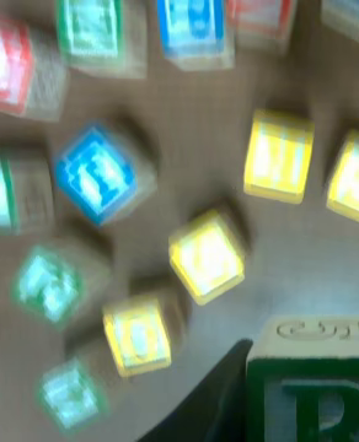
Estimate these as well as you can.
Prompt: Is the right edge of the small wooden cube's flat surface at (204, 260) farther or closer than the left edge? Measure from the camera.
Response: closer

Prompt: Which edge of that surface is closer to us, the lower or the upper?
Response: upper

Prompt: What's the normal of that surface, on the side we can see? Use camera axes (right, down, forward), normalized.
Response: x=-0.28, y=0.16, z=-0.94

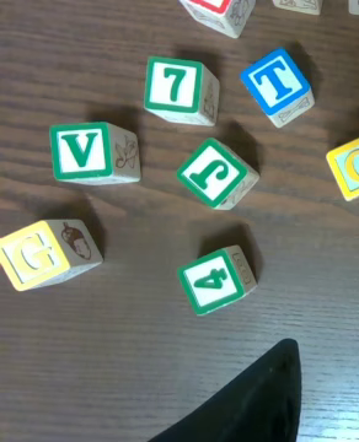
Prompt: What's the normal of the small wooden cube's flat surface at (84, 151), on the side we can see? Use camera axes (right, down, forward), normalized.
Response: x=-0.38, y=0.01, z=-0.93

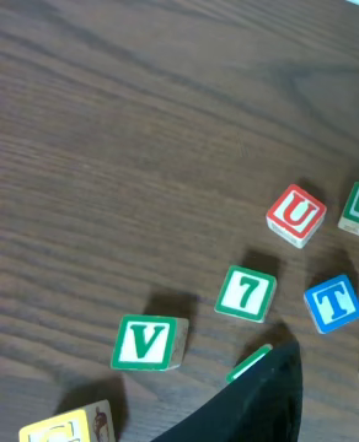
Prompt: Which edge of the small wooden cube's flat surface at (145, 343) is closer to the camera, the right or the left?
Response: right

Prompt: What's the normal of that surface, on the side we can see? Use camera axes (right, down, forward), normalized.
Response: x=-0.23, y=-0.26, z=-0.94

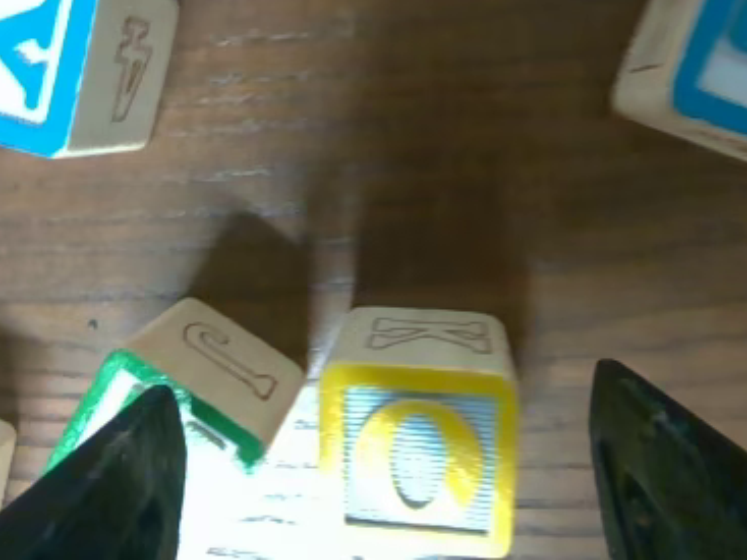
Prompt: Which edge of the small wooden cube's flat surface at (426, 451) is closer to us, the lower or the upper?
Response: upper

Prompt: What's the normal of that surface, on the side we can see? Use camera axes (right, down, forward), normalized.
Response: x=-0.09, y=0.25, z=-0.96

